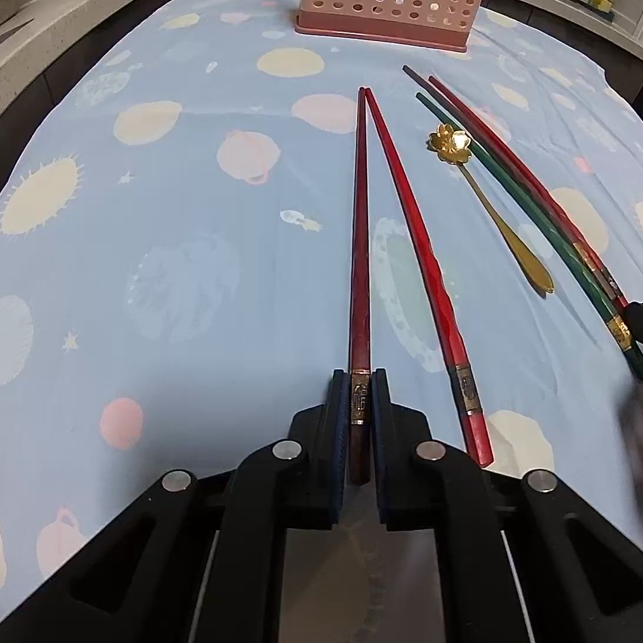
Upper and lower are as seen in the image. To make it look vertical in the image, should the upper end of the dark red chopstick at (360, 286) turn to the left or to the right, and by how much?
0 deg

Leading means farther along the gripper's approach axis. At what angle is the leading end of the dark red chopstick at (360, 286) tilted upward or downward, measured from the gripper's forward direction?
43 deg up

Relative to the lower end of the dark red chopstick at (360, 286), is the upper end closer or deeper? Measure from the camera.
deeper

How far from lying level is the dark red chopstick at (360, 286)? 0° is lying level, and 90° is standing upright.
1 deg

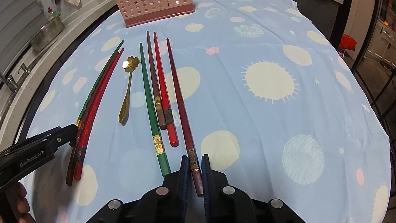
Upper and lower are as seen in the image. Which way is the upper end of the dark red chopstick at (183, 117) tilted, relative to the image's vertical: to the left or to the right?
left

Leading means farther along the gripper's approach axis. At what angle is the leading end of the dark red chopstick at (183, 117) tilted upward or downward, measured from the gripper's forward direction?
42 deg up

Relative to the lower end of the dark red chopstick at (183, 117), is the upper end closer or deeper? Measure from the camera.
deeper

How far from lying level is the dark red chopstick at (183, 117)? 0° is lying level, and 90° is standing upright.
1 deg

